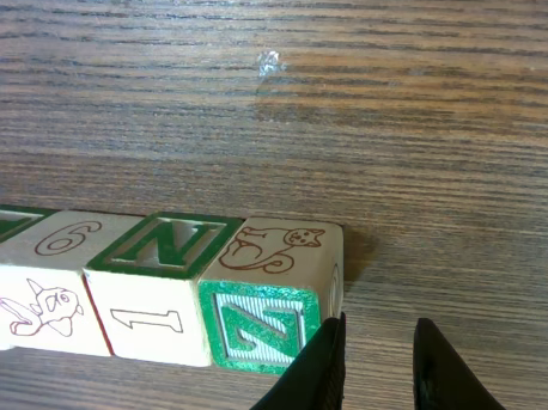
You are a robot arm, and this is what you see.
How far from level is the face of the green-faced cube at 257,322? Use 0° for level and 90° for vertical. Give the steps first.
Normal (right, down, forward): x=-0.35, y=0.40, z=-0.85
Up: x=-0.33, y=0.46, z=-0.82
Result: 4°.

